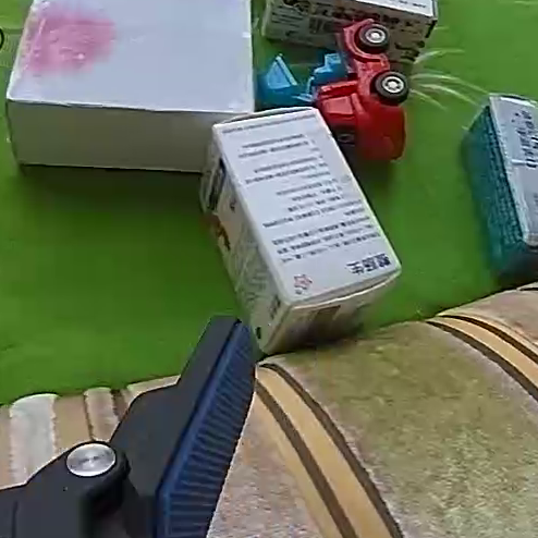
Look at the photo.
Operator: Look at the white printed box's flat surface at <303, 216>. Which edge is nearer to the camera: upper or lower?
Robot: lower
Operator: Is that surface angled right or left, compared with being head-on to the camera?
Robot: right
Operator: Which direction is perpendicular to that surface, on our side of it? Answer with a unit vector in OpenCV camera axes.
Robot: [0.20, -0.44, -0.88]
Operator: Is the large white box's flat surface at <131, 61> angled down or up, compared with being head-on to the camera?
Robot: up
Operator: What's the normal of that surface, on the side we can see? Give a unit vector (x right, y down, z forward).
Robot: [0.16, -0.44, -0.88]
